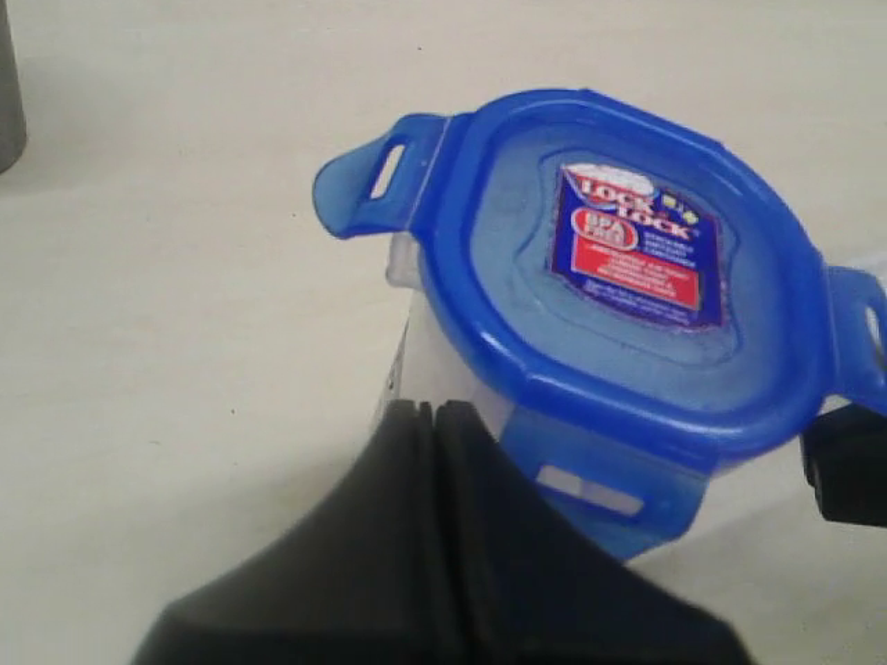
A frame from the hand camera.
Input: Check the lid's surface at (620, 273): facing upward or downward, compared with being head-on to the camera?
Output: upward
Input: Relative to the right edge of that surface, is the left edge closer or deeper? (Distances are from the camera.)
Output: closer
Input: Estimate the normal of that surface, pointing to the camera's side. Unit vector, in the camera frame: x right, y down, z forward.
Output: [0.25, -0.53, -0.81]
